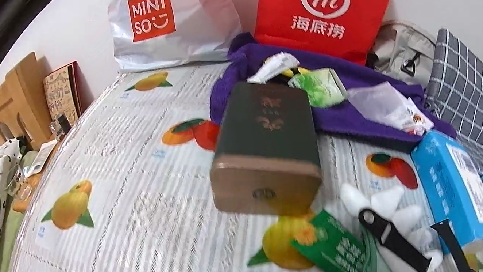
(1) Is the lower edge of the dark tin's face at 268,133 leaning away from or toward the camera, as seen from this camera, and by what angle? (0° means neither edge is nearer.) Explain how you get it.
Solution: Normal (right, down, forward): (0.01, -0.74, -0.67)
Result: 48° toward the camera
